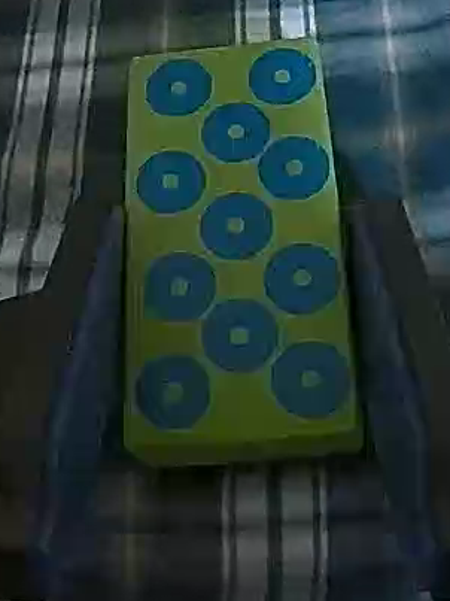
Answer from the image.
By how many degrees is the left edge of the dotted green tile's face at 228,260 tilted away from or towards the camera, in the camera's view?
8 degrees away
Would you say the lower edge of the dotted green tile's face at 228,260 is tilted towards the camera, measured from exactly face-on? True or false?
true
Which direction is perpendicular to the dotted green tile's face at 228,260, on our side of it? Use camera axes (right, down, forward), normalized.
[-0.12, -0.36, -0.93]
